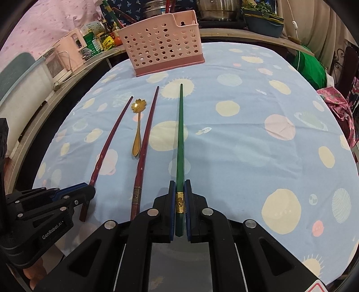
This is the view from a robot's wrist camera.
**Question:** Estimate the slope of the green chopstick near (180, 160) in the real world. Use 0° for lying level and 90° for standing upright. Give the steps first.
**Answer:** Ends: upper (181, 83); lower (179, 236)
Axis, lower to upper (right, down, forward): (0.01, -0.78, 0.63)
Up: (-0.21, -0.57, -0.80)
Result: 4 degrees

